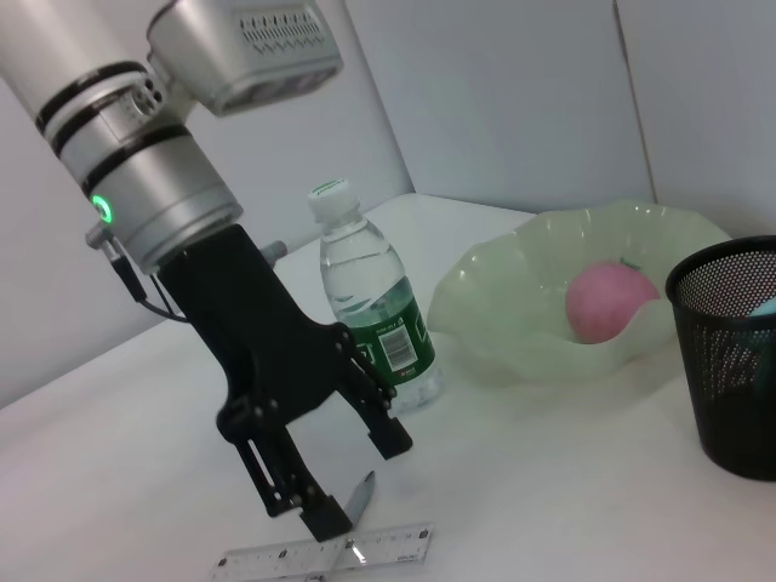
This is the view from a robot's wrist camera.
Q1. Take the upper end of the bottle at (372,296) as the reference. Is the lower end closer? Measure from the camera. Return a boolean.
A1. false

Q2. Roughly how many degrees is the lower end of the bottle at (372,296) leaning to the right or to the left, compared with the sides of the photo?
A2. right by 26°

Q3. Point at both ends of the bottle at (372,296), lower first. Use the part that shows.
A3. (425,404) and (319,187)

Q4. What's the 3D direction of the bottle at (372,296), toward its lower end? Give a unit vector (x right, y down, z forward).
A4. (0.42, 0.88, 0.24)

